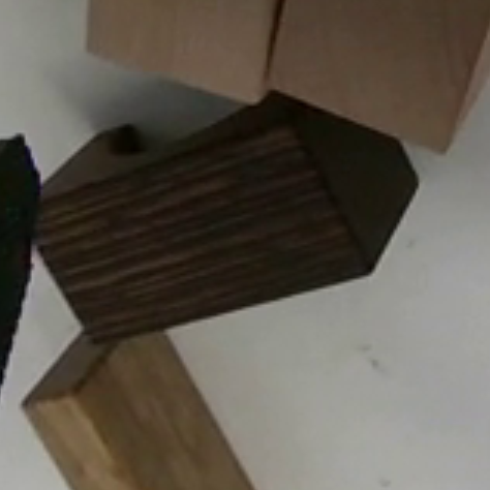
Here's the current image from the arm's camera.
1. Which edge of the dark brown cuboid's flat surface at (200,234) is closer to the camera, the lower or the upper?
Upper.
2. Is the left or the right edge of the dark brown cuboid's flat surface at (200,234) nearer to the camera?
Right.
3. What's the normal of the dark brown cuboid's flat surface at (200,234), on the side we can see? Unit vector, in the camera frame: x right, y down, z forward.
x=-0.37, y=0.53, z=-0.77
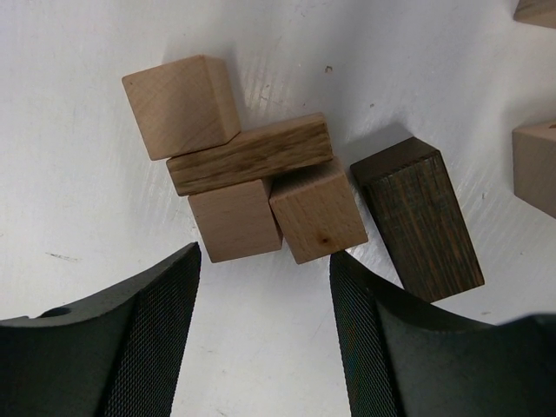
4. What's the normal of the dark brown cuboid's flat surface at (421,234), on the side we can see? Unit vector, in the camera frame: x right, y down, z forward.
x=-0.02, y=0.32, z=-0.95
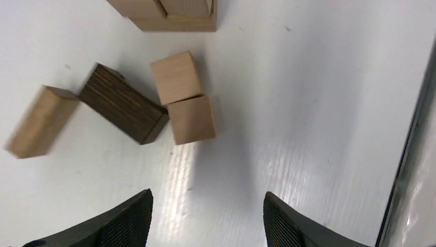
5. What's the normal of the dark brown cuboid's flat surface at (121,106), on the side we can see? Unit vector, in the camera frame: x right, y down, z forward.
x=-0.07, y=0.01, z=-1.00
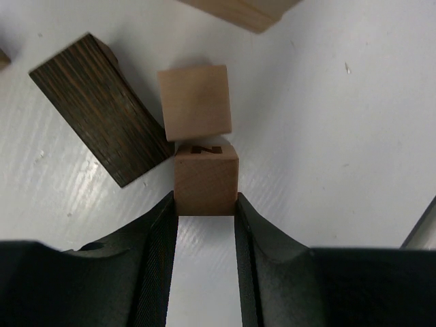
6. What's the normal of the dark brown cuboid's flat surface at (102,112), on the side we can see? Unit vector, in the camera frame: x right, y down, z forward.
x=0.15, y=0.25, z=-0.96
